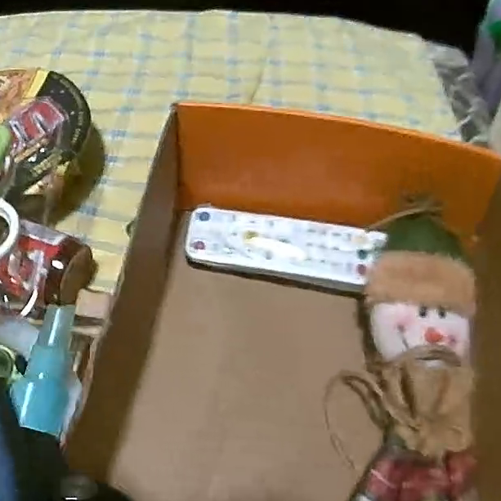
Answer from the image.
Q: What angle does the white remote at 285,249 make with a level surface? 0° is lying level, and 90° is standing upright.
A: 2°.
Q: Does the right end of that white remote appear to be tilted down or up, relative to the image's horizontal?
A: Down.
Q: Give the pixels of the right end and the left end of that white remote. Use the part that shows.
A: 382,267 and 186,234
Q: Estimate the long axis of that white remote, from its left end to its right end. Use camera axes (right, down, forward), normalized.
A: [0.99, 0.14, -0.01]
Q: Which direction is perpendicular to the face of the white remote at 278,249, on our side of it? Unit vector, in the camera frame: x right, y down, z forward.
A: [0.06, -0.53, -0.85]
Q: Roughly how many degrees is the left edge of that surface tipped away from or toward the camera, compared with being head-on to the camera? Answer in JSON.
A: {"direction": "toward", "degrees": 7}
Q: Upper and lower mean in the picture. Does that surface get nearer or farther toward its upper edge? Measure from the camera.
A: Farther.
